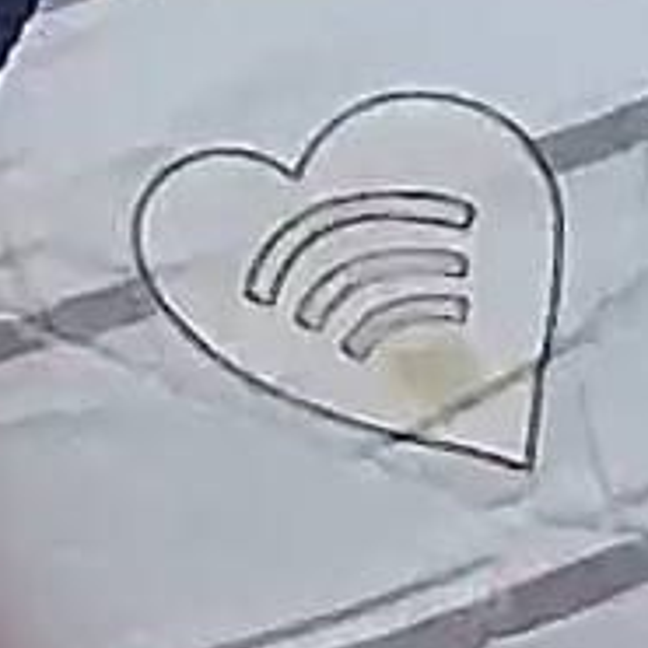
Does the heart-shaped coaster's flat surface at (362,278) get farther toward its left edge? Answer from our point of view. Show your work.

Normal (right, down, forward): (-0.14, -0.46, -0.88)
Result: yes

